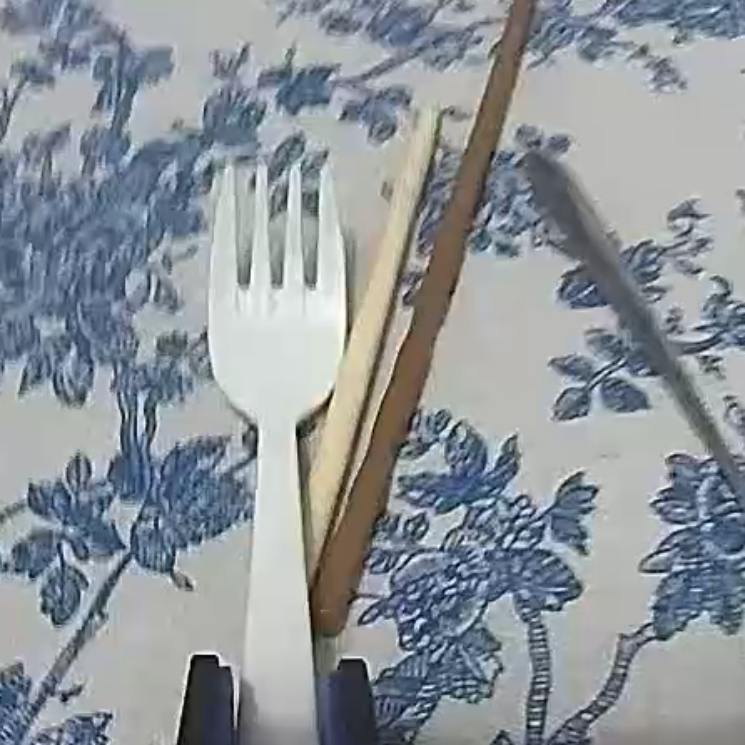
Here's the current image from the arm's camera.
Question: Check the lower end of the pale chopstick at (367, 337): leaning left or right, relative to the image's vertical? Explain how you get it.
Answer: Ends: lower (301, 568); upper (430, 106)
Result: Left

